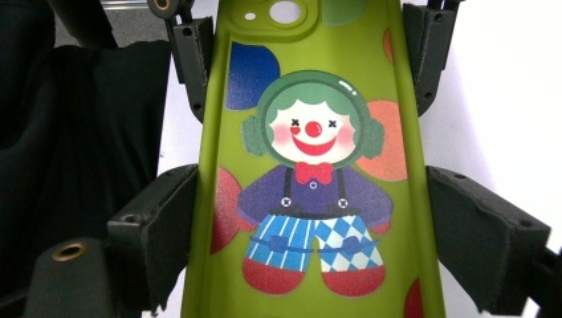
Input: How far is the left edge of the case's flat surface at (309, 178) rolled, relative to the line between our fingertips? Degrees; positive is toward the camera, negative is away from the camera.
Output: -1
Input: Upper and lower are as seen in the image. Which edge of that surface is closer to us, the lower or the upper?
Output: Lower
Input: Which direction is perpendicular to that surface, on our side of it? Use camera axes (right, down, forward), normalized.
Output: x=-0.01, y=-0.31, z=-0.95
